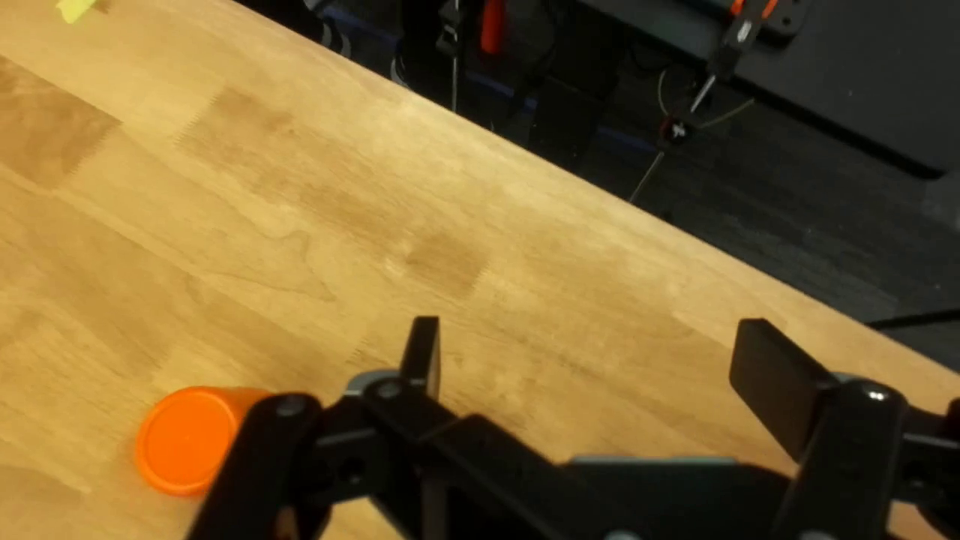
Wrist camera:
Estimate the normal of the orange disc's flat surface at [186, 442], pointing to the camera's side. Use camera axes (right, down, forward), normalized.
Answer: x=0.05, y=-0.35, z=-0.93
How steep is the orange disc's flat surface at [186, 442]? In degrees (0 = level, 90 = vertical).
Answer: 1 degree
